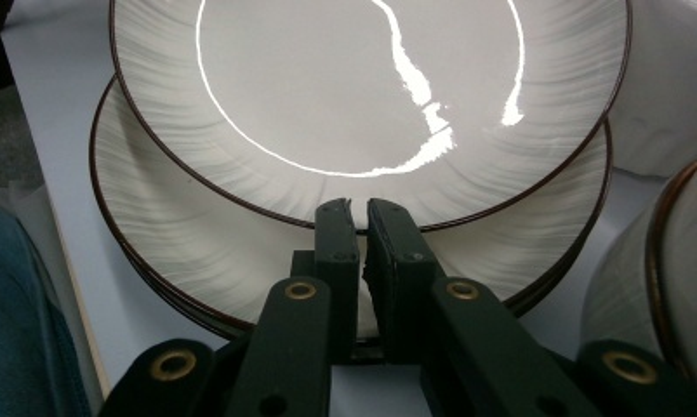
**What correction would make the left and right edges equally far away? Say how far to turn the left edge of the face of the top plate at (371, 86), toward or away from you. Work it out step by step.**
Normal (right, down, forward): [0.06, -0.25, -0.97]
Result: Turn it 7° away from me

